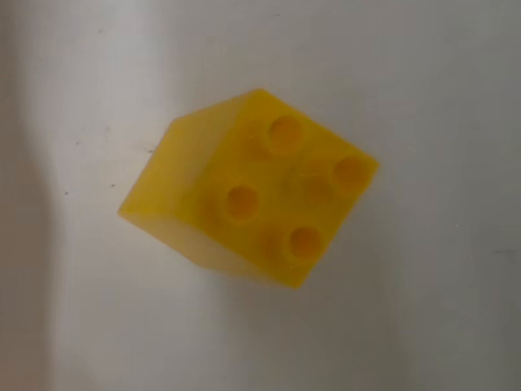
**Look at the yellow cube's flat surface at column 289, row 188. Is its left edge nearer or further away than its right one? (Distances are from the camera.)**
nearer

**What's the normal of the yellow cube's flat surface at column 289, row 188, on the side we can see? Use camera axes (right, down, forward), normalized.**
[0.55, 0.02, -0.84]

